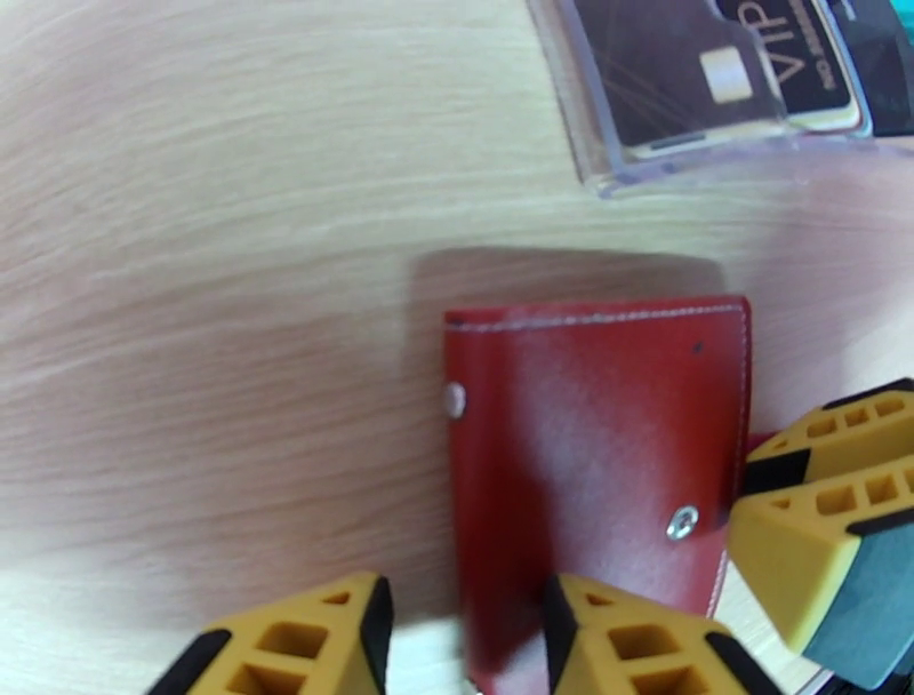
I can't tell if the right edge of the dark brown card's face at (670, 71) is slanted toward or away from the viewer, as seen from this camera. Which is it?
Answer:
toward
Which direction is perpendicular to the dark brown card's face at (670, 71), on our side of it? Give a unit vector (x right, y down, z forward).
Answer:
(-0.69, 0.26, -0.67)
